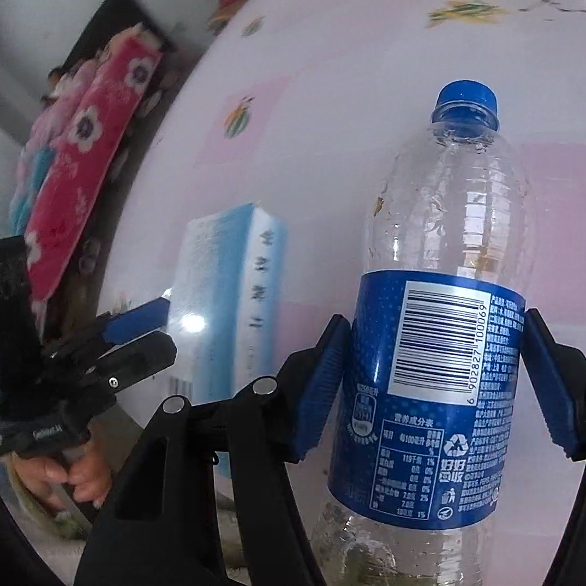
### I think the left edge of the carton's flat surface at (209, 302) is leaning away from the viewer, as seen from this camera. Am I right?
yes

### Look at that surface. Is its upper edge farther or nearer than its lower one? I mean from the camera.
farther

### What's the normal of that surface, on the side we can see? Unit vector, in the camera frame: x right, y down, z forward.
(-0.56, -0.22, -0.80)

